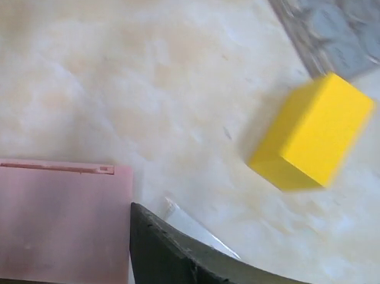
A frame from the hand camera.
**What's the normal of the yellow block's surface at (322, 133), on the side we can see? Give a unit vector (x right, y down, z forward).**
(0.41, -0.21, -0.89)

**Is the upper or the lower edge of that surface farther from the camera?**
the upper edge

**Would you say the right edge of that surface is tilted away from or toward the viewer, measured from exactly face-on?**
away

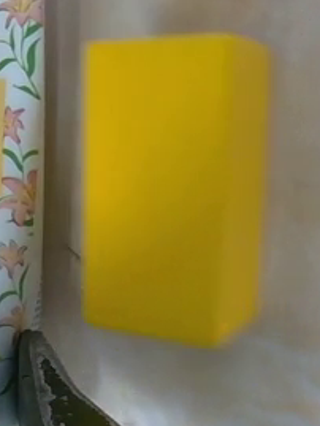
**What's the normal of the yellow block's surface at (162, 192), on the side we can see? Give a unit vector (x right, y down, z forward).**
(-0.36, 0.11, -0.92)

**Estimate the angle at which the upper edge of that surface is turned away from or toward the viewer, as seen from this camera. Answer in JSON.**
{"direction": "toward", "degrees": 5}

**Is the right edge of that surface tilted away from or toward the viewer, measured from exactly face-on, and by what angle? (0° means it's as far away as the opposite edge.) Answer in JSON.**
{"direction": "toward", "degrees": 21}

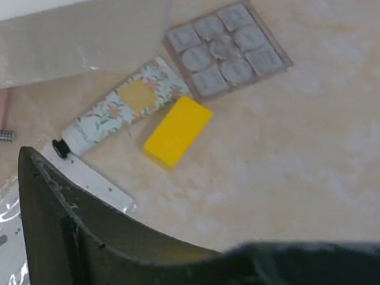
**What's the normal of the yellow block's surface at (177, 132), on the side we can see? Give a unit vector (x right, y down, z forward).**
(0.14, -0.22, -0.96)

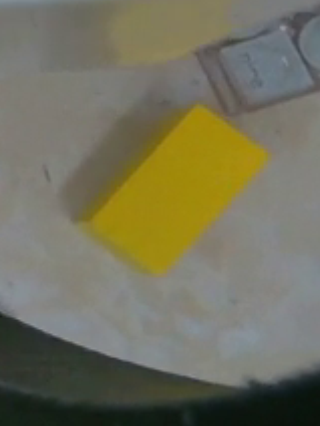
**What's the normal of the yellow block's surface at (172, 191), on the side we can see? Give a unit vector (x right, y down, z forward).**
(0.28, -0.02, -0.96)

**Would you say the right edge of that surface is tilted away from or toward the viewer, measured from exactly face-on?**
away

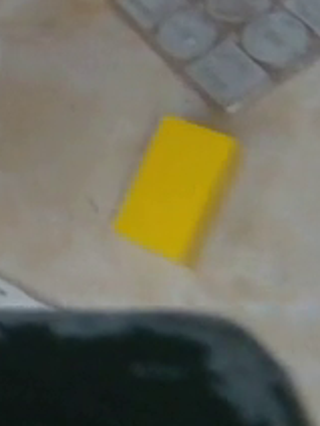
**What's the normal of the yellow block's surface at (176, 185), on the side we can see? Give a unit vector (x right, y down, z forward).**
(-0.16, -0.15, -0.98)

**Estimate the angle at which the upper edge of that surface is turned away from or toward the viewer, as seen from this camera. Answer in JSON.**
{"direction": "away", "degrees": 10}

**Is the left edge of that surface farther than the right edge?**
yes

